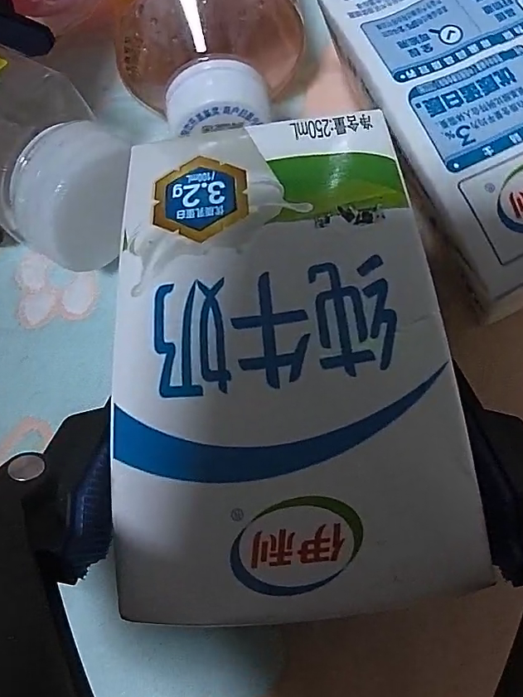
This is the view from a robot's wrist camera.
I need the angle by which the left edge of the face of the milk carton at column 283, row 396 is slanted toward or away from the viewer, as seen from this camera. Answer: 7° away from the viewer
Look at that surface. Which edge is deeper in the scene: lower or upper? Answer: the upper edge
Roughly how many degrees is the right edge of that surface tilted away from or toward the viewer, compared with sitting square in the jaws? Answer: 6° toward the viewer
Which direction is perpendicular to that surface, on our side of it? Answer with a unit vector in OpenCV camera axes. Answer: [-0.15, -0.35, -0.92]
